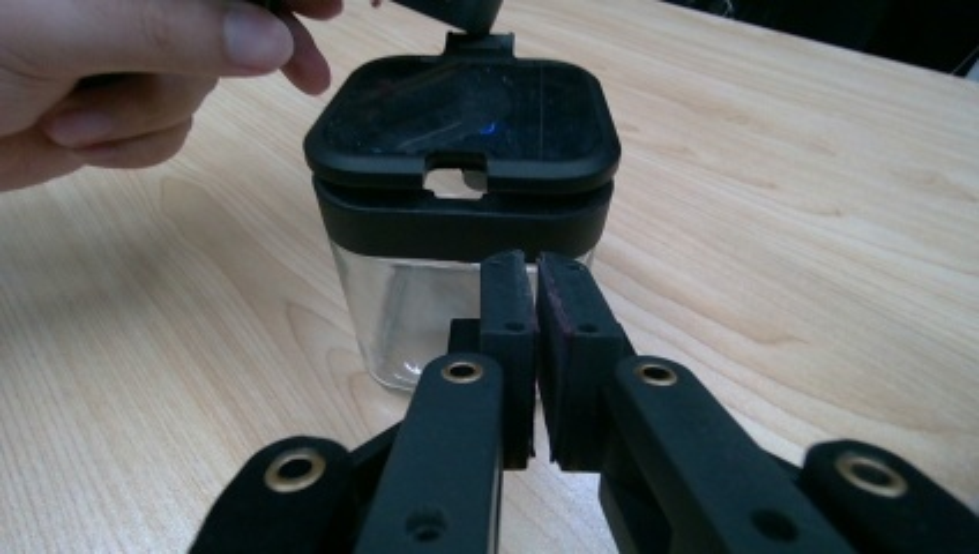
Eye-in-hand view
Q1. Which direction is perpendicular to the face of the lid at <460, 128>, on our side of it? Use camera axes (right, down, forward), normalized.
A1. (0.03, -0.71, -0.70)

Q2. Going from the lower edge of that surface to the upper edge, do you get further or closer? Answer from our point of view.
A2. further

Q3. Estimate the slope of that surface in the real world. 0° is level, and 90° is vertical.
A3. 1°

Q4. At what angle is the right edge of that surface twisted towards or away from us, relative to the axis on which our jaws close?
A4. 1° away

